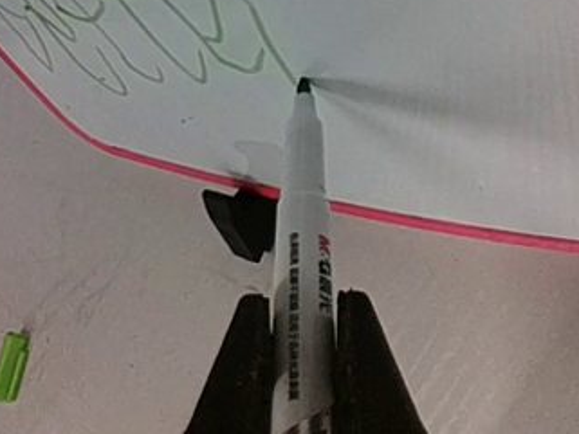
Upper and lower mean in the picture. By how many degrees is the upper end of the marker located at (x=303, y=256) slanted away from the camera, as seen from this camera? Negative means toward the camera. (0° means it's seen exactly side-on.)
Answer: 47
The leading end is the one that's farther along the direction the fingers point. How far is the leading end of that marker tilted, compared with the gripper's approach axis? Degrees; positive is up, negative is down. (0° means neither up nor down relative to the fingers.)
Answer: -2
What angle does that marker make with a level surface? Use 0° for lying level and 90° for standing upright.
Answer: 27 degrees
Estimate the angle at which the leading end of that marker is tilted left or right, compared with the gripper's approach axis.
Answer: 0 degrees
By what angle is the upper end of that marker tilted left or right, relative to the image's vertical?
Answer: Right by 1 degree
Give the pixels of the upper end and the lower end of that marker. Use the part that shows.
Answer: (x=306, y=80) and (x=300, y=433)
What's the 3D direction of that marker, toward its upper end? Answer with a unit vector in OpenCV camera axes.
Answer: [0.03, -0.69, 0.72]
